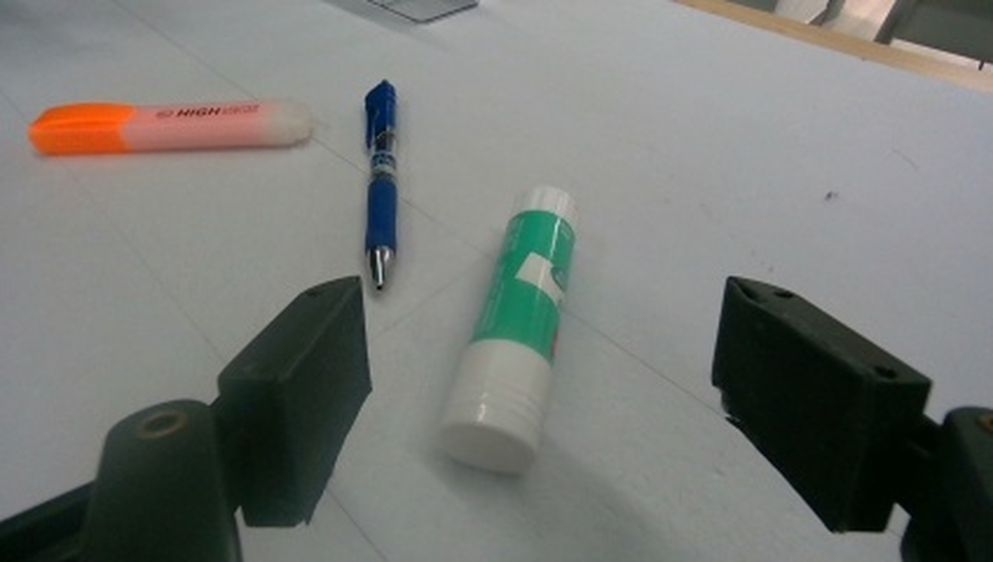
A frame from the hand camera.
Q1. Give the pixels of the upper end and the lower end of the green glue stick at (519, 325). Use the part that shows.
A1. (555, 188) and (481, 468)

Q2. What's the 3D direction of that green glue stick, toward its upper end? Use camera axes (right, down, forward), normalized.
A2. [0.23, -0.71, 0.66]

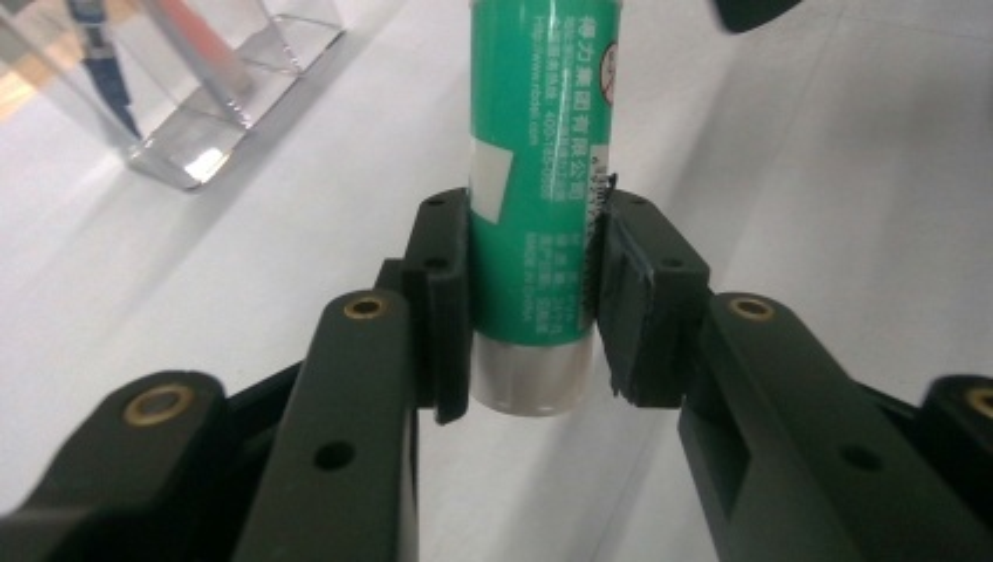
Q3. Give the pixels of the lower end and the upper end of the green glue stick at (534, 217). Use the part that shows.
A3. (523, 415) and (546, 0)

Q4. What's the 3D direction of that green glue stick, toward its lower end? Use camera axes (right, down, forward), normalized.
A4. [-0.03, 0.95, 0.30]

